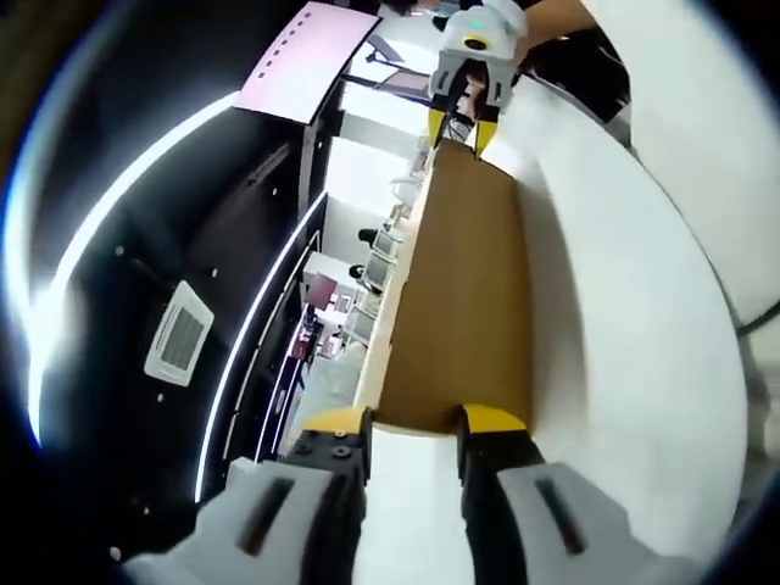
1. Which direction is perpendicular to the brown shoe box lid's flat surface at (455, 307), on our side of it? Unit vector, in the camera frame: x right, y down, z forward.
(0.31, -0.45, -0.84)
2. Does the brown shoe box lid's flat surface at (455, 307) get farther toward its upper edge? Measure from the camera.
Yep.
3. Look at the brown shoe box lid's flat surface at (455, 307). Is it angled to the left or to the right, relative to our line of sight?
Right.
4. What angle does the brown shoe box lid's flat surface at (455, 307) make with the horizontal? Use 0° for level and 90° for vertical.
88 degrees.
